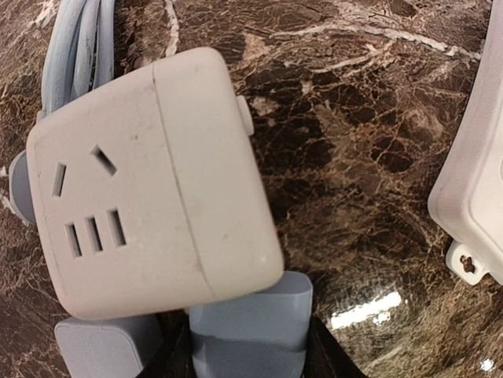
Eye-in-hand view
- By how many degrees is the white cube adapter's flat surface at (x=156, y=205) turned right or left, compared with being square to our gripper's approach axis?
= Left by 3 deg
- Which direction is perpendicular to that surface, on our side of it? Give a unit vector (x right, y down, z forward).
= (-0.04, -0.02, -1.00)
